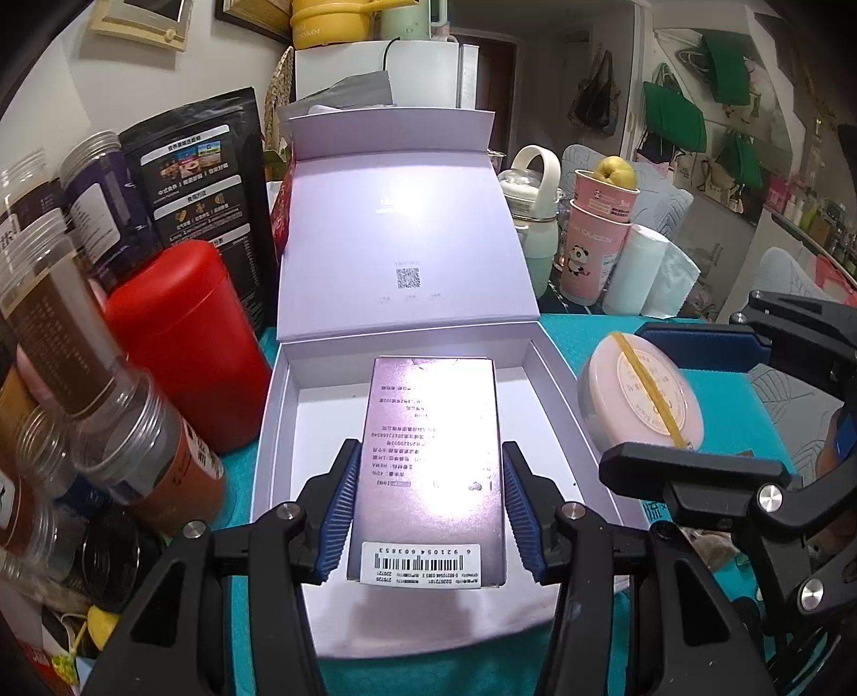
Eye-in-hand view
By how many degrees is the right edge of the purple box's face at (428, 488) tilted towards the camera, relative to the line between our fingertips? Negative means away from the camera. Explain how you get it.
Normal (right, down, forward): [0.01, -0.63, -0.77]
Line between the fingertips: [1.00, 0.01, 0.02]
Result: 1
